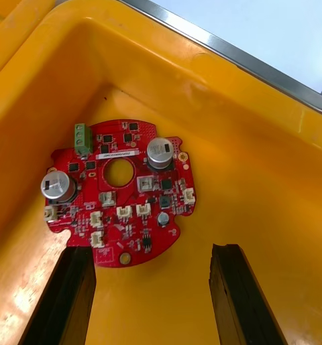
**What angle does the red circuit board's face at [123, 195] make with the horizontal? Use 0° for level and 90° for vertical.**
10 degrees

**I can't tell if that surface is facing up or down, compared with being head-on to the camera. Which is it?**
Up

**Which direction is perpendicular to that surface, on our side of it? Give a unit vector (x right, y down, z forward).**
x=0.02, y=-0.26, z=-0.96

